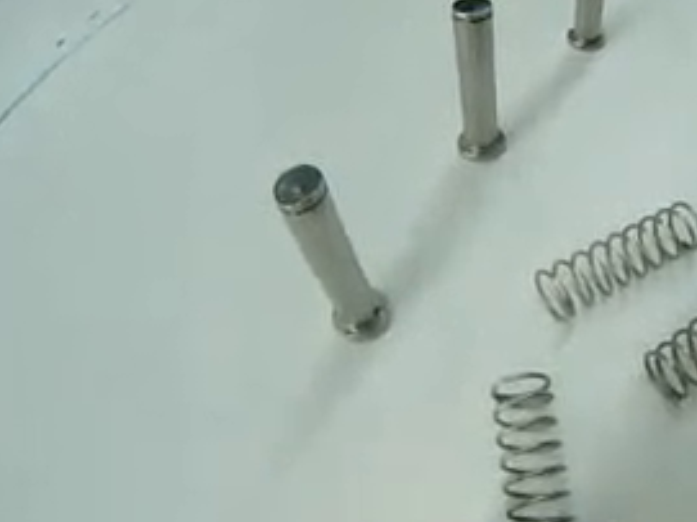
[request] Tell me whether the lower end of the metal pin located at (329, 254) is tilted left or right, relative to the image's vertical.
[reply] right
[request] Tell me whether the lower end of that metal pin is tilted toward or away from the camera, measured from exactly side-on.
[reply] away
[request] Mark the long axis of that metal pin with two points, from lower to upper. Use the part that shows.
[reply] (373, 337) and (289, 169)
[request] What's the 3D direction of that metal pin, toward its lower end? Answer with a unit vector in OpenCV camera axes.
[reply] [0.27, 0.56, 0.78]
